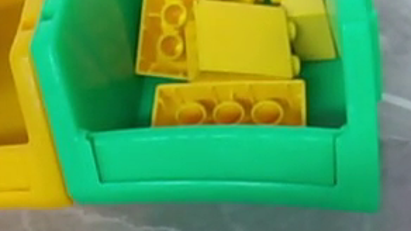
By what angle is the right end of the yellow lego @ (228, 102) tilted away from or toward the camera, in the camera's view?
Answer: Toward by 13 degrees.
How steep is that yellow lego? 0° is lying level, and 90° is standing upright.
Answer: 2 degrees.
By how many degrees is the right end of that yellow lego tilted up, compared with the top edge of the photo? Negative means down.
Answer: 1
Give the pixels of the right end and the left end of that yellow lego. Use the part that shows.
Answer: (306, 102) and (150, 106)
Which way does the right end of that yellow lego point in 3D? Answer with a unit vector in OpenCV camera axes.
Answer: (0.96, -0.06, -0.27)
